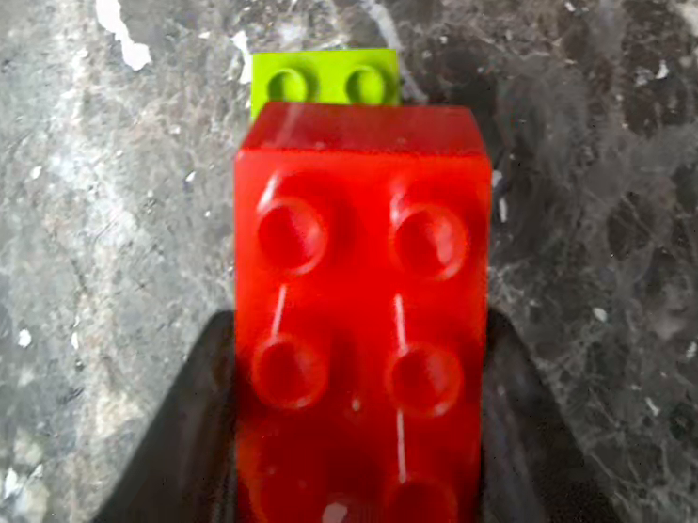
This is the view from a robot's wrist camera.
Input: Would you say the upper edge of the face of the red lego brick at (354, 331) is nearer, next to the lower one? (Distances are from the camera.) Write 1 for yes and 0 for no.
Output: 1
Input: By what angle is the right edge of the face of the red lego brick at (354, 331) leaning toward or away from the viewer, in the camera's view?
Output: toward by 2°
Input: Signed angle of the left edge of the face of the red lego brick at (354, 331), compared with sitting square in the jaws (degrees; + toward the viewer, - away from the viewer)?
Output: -1
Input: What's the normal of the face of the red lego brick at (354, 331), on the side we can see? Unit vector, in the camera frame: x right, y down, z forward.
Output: x=-0.03, y=0.37, z=-0.93
